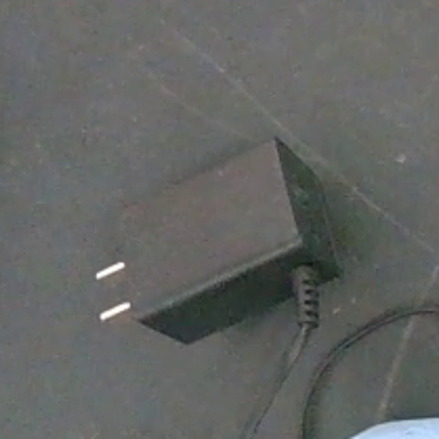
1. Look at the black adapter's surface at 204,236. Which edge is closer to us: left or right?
Right
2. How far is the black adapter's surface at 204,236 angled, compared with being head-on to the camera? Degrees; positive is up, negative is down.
21
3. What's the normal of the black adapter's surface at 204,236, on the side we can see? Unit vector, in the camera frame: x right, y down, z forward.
x=-0.52, y=-0.32, z=-0.79
